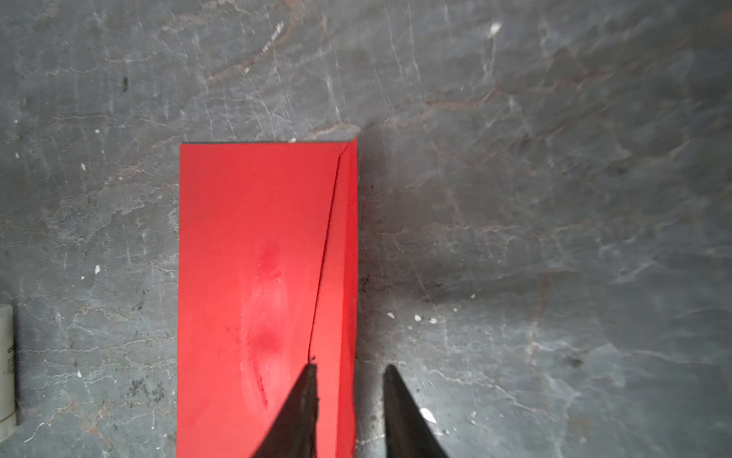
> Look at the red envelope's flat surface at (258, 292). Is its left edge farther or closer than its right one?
farther
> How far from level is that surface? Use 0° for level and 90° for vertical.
1°
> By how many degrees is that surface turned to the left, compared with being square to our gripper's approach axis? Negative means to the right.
17
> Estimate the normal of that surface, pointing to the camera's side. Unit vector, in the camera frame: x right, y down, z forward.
[-0.20, 0.02, -0.98]
